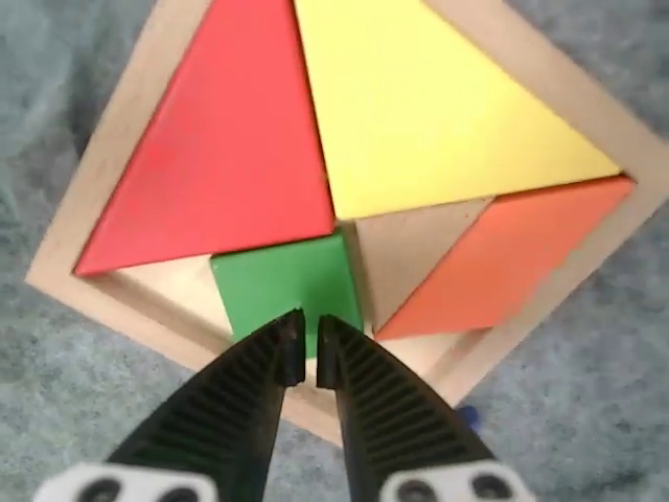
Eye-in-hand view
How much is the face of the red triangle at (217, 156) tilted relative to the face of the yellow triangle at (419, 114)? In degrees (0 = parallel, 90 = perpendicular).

3°.

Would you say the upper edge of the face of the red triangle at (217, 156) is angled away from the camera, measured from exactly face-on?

Nope.

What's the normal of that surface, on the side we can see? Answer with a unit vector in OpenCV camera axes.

x=-0.05, y=0.40, z=-0.92

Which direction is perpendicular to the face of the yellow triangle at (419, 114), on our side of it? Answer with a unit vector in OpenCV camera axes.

x=0.00, y=0.38, z=-0.93

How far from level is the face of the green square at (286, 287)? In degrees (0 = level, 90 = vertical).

4°.

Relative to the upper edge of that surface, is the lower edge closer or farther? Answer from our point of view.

Farther.

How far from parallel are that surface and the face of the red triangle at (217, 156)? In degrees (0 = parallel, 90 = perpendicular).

5°.

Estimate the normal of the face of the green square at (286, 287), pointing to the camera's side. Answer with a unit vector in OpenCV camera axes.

x=-0.04, y=0.48, z=-0.88

